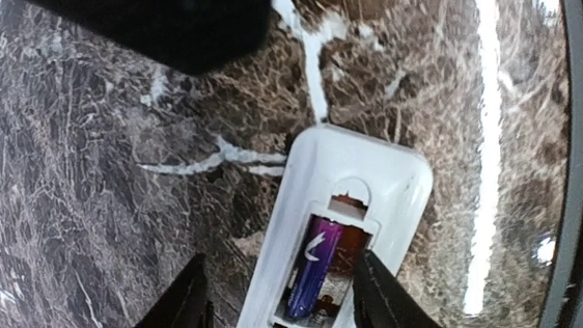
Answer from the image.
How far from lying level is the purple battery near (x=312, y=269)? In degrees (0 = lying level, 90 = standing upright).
1 degree.
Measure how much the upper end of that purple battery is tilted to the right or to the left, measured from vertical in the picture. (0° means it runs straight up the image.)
Right by 19 degrees.
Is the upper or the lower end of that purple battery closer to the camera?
Upper.
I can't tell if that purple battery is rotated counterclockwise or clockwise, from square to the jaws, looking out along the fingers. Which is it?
CW.
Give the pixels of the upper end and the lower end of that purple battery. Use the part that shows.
(x=328, y=219) and (x=295, y=318)
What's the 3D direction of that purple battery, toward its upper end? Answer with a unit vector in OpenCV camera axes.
x=0.24, y=-0.94, z=-0.23
